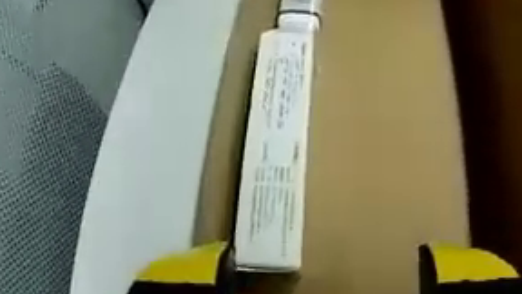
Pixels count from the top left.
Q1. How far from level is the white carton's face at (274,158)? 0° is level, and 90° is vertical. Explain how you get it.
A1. Normal (right, down, forward): x=-0.12, y=-0.37, z=-0.92
Up: x=-0.18, y=-0.37, z=-0.91
Result: 3°

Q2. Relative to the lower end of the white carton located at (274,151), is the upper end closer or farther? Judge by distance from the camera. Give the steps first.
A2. Ends: upper (285,30); lower (267,271)
Axis, lower to upper (right, down, forward): x=0.09, y=-0.93, z=0.36
Result: farther

